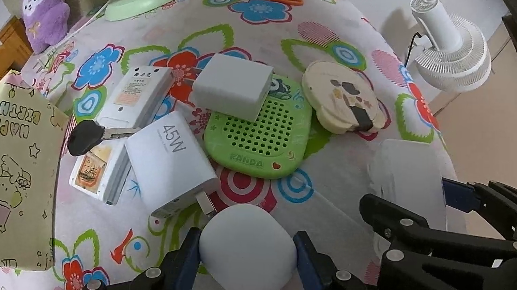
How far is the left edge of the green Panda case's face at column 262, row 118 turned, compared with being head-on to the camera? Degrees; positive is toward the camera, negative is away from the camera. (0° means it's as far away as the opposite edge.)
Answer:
5
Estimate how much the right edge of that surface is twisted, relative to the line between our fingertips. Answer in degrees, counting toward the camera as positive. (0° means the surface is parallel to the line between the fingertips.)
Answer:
1
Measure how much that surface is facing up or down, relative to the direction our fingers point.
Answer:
up by 32°
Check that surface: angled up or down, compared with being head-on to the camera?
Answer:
up
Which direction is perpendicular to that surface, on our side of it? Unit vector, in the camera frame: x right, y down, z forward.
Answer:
(0.06, -0.44, -0.90)
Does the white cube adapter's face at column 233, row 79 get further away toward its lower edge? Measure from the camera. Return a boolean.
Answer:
false
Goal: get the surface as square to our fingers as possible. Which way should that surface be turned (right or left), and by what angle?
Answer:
0°
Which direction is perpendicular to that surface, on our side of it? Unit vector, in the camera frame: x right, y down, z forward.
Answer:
(0.07, -0.41, -0.91)
